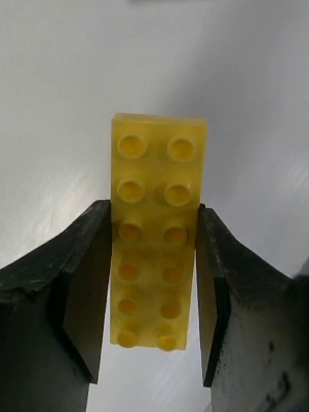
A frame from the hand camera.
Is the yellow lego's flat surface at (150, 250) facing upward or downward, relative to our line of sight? Down
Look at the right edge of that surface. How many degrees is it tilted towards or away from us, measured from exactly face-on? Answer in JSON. {"direction": "towards", "degrees": 1}
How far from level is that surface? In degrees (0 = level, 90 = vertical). 15°
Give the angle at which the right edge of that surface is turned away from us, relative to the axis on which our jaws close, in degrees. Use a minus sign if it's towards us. 2
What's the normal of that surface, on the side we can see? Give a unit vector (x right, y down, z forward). x=-0.01, y=0.34, z=-0.94
